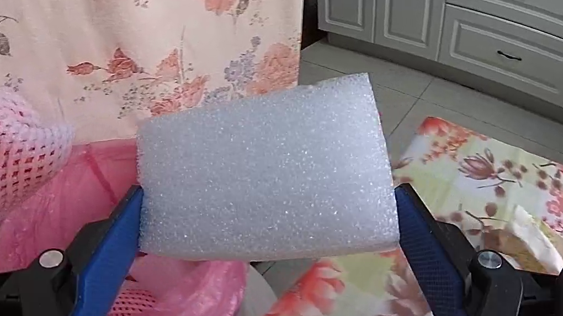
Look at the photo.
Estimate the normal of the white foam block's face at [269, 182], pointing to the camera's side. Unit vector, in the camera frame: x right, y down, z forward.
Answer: x=-0.19, y=-0.21, z=-0.96
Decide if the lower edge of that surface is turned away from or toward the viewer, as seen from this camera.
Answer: toward
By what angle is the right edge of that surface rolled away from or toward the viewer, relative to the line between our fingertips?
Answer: 13 degrees toward
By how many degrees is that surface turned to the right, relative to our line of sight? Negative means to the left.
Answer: -13
